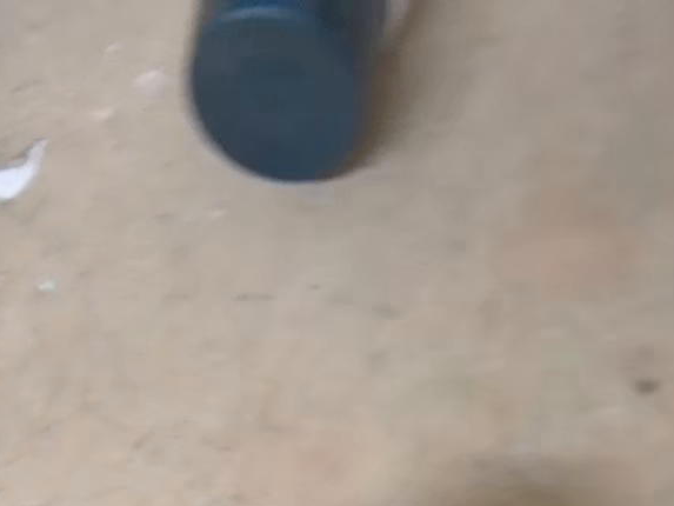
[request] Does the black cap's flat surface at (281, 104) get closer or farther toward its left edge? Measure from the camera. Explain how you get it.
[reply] Normal (right, down, forward): x=-0.13, y=0.73, z=-0.67
Result: farther
